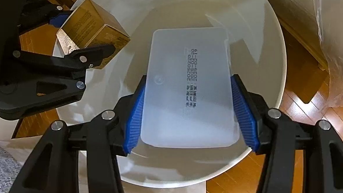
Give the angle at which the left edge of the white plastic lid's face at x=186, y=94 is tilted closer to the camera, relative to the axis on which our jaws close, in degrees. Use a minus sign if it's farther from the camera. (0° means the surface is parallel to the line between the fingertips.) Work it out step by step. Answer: Normal (right, down, forward): x=-0.10, y=-0.28, z=-0.95
Line between the fingertips: x=0.99, y=0.02, z=-0.11
Result: 0
